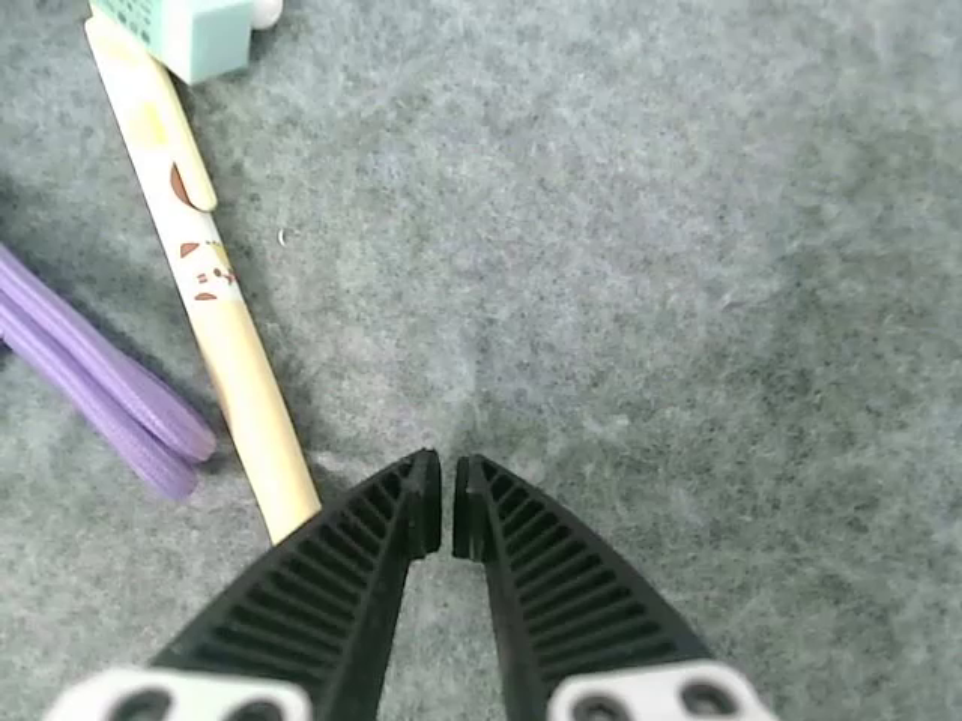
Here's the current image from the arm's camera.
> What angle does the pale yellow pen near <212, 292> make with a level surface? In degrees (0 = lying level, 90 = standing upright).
2°
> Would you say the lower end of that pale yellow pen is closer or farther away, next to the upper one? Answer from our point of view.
Closer
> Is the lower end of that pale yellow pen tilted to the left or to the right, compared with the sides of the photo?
To the right
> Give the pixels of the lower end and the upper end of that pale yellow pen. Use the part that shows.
<299, 533> and <112, 11>
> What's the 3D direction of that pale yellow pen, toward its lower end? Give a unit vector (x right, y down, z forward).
[0.36, 0.93, -0.09]
